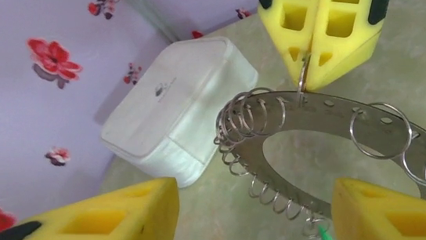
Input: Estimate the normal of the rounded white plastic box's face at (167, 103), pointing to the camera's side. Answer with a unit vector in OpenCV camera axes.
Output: [-0.60, -0.56, -0.57]
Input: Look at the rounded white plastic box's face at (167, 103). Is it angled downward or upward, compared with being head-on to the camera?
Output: Upward.
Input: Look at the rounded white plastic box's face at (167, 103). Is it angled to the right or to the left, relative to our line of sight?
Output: To the left.
